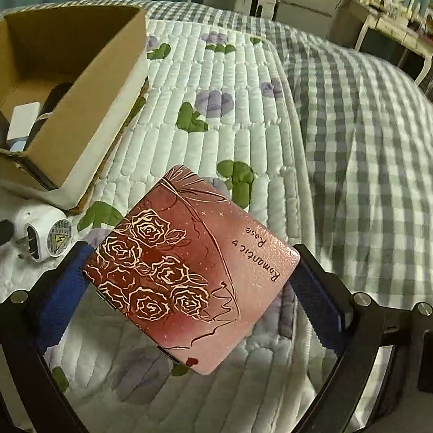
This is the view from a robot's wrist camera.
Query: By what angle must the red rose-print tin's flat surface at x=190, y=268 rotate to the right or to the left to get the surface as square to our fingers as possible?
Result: 0 degrees.
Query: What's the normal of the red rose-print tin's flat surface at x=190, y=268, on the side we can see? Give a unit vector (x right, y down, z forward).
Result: (0.09, -0.30, -0.95)
